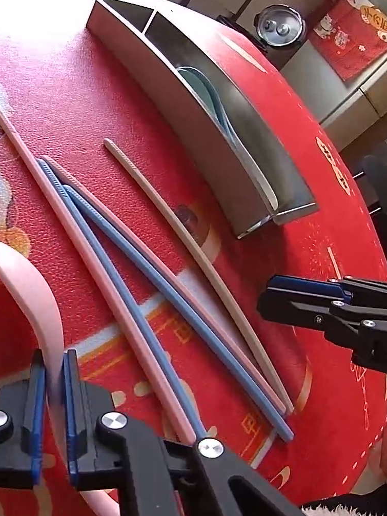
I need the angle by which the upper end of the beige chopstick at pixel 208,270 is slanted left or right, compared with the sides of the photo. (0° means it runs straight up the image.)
left by 34 degrees
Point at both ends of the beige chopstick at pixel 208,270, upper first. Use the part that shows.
104,139 and 289,414
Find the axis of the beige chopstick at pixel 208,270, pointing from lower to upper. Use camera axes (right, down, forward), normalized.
x=-0.59, y=-0.81, z=-0.06
